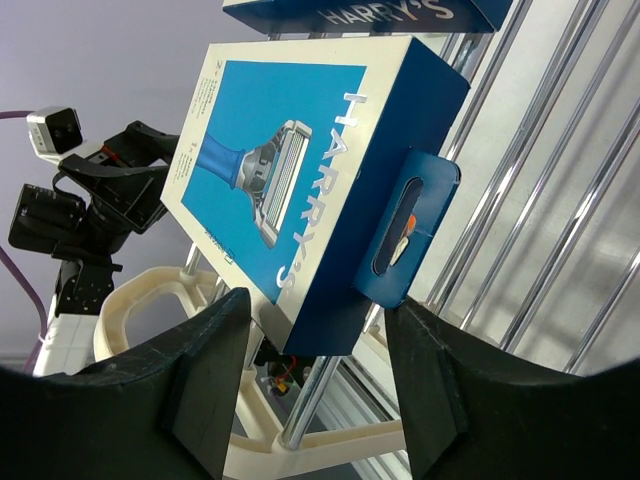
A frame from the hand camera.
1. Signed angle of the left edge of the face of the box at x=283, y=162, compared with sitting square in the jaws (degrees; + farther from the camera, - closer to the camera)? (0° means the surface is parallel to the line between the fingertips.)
51
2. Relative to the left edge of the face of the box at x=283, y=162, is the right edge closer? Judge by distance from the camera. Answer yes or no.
Yes.
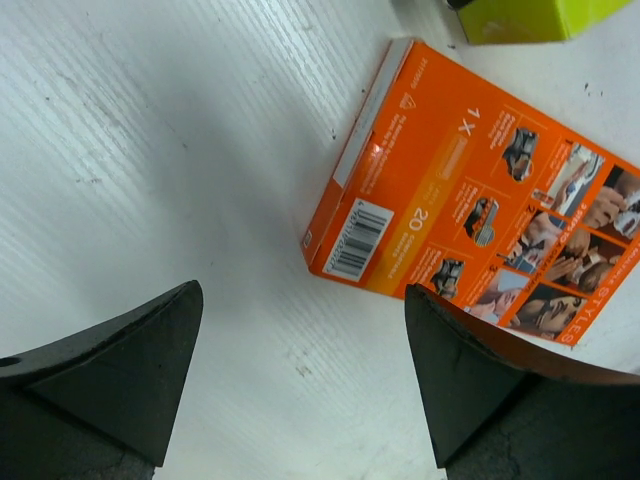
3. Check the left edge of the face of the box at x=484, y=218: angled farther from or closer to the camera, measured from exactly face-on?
Closer to the camera.
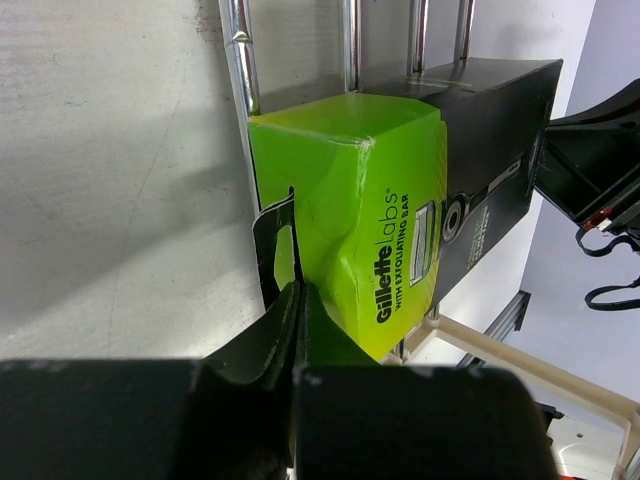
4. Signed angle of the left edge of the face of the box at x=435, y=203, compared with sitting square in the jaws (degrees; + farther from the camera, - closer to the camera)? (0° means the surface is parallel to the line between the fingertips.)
-47
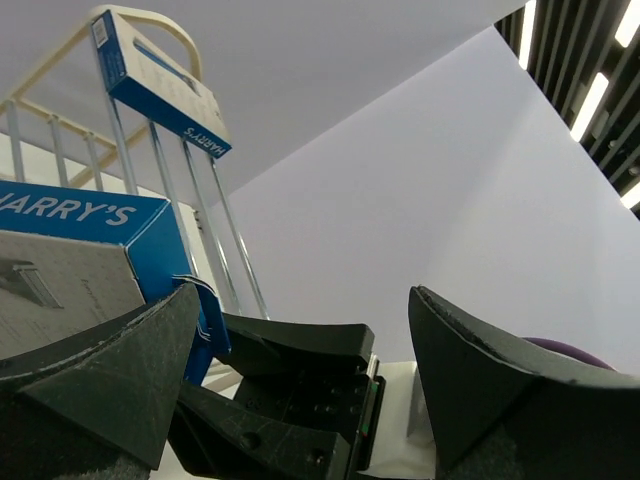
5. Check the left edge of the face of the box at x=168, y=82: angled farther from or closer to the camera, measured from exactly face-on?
Closer to the camera.
